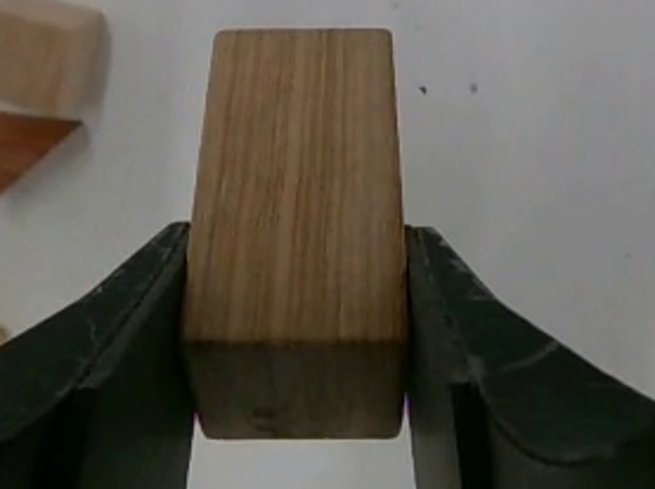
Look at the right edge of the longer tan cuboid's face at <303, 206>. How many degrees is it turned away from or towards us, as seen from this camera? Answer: 4 degrees towards us
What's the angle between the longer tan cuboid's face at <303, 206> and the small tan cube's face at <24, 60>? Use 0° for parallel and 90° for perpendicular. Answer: 58 degrees
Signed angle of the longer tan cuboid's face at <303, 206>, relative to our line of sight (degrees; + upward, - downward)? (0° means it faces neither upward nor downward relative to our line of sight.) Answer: 37
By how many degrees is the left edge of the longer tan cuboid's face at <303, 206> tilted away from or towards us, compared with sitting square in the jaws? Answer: 1 degree away from us
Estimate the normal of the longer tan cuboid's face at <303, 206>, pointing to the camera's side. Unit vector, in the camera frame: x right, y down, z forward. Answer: x=-0.04, y=-0.57, z=-0.82
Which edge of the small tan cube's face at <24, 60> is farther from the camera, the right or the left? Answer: the left edge
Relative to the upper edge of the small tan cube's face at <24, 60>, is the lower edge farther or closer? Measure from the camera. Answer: farther
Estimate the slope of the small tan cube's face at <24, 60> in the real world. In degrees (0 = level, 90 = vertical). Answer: 2 degrees
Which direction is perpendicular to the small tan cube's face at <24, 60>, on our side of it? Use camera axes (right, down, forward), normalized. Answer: x=-0.09, y=0.40, z=-0.91
